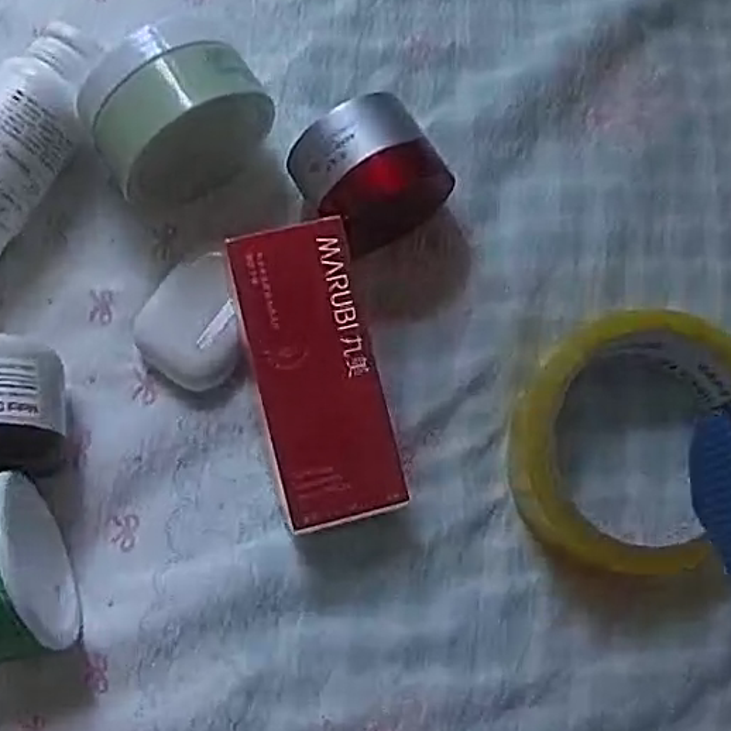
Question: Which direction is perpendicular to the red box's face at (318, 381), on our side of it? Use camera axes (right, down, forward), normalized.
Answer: [0.04, -0.14, -0.99]

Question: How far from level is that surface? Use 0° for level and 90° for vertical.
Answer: 4 degrees

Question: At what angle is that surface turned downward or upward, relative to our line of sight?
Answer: 7 degrees upward

